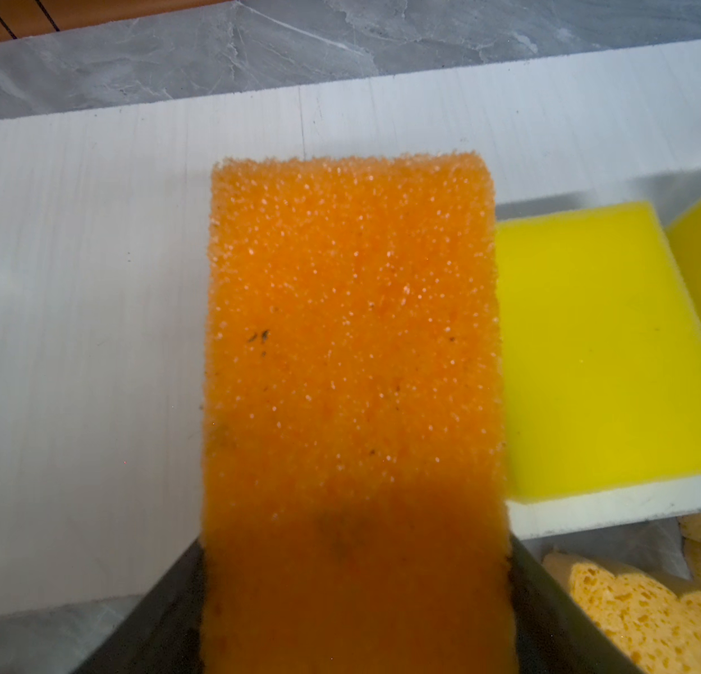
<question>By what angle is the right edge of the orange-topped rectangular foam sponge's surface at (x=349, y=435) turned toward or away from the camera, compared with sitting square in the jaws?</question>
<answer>2° toward the camera</answer>
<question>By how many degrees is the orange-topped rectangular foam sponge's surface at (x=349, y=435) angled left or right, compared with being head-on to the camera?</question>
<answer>3° left</answer>
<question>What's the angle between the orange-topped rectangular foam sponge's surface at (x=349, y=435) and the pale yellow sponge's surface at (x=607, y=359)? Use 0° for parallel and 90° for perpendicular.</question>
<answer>9°</answer>
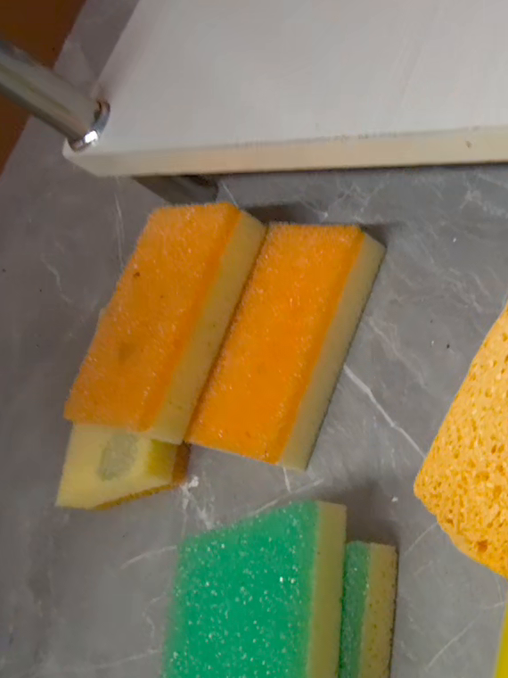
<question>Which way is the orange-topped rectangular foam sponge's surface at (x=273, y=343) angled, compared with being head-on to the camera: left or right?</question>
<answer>left</answer>
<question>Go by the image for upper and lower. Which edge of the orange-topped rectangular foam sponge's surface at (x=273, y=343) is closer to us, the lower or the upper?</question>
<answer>the lower edge</answer>
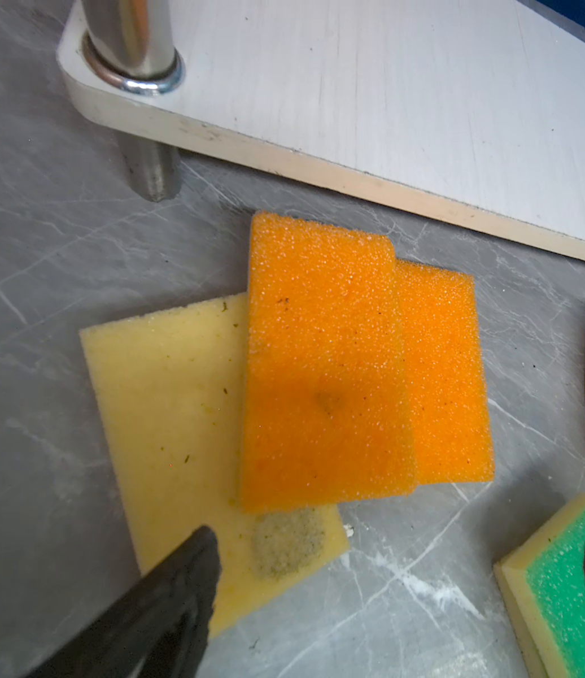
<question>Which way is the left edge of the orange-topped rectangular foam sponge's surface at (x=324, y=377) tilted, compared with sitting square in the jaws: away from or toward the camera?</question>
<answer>toward the camera</answer>
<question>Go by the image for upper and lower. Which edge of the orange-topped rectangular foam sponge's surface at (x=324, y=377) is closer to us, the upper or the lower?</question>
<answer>the lower edge</answer>
